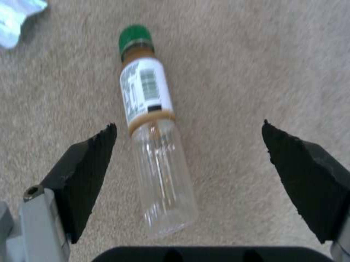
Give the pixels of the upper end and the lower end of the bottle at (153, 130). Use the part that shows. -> (126, 26) and (179, 229)
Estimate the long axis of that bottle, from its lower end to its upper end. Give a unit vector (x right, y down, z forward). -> (-0.34, -0.92, 0.18)
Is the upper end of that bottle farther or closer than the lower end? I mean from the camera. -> Farther
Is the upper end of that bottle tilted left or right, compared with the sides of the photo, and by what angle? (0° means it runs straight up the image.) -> 14 degrees left
